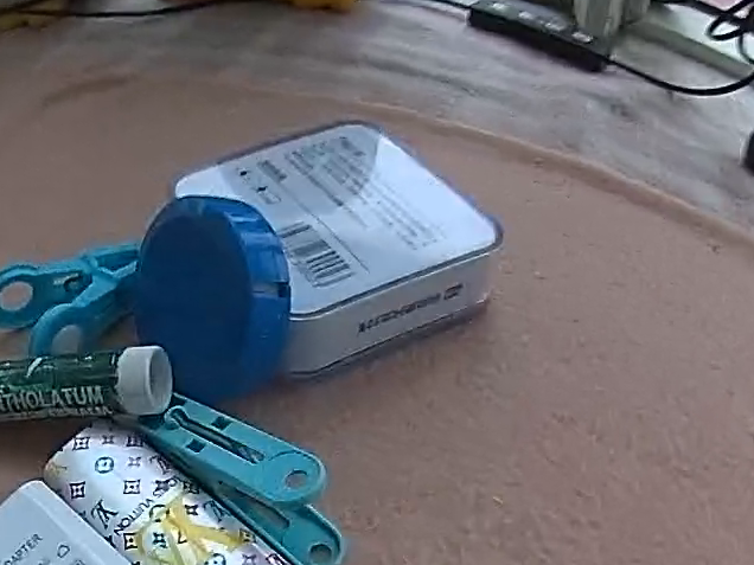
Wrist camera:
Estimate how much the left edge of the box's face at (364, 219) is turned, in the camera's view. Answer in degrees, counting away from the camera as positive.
-4

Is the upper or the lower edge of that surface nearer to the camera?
Lower.

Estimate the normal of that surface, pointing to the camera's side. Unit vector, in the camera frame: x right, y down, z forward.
x=0.07, y=-0.72, z=-0.69

